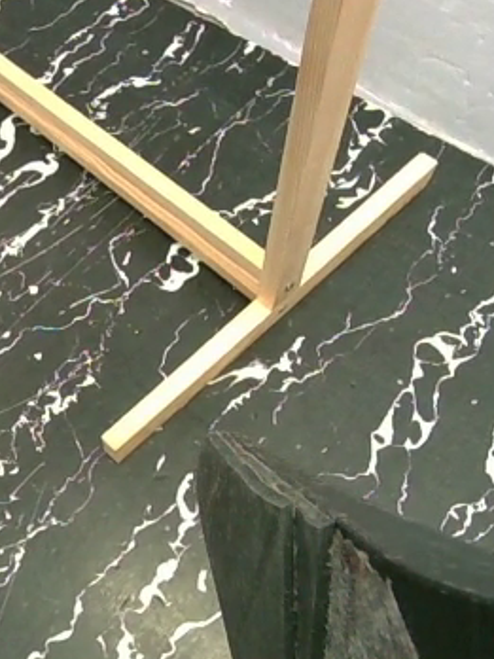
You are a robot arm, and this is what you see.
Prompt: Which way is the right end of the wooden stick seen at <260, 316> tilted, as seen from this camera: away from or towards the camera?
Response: Away from the camera.

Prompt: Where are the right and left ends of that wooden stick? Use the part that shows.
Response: <435, 161> and <107, 451>

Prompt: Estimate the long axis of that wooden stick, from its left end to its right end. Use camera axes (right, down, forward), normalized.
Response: x=0.68, y=-0.62, z=0.39

